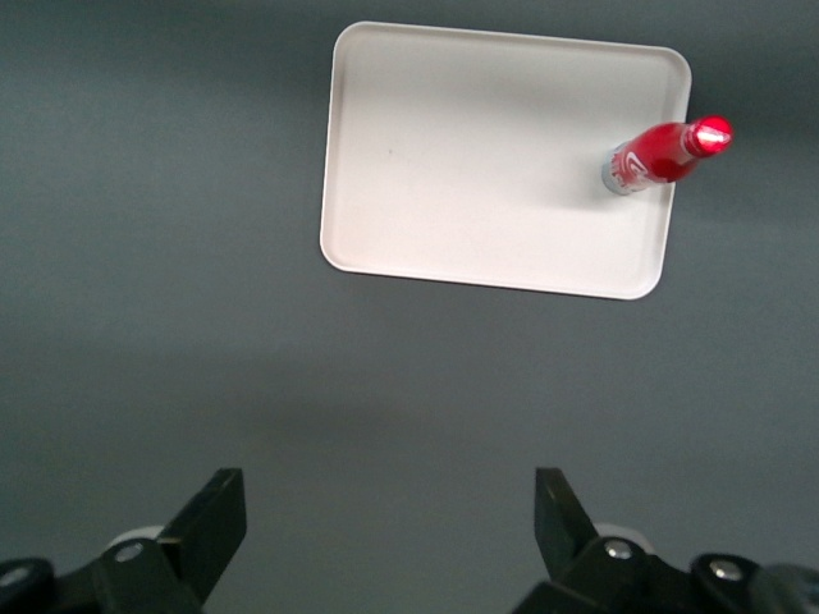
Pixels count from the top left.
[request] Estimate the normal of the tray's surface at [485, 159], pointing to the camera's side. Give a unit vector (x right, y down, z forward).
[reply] (-0.05, 0.14, -0.99)
